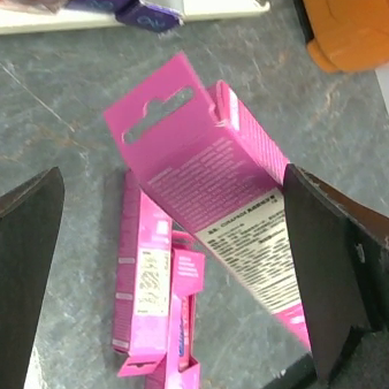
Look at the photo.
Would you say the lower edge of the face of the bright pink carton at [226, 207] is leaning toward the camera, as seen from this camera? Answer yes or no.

no

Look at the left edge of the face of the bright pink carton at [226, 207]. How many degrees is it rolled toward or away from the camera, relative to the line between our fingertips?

toward by 1°

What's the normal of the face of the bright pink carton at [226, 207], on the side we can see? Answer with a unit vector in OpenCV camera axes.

(0.05, 0.60, -0.79)

